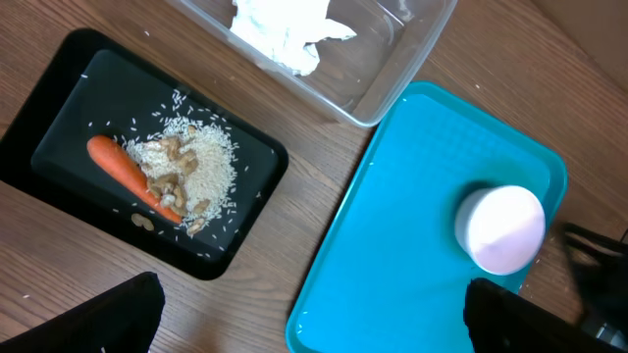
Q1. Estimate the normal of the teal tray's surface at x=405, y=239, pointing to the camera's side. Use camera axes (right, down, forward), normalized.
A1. (0.16, 0.07, -0.99)

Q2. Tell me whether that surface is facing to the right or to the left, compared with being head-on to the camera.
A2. right

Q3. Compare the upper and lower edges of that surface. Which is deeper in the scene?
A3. lower

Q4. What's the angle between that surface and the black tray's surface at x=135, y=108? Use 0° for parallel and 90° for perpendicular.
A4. 1°

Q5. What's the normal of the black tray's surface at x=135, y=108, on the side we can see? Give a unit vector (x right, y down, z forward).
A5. (0.14, 0.09, -0.99)

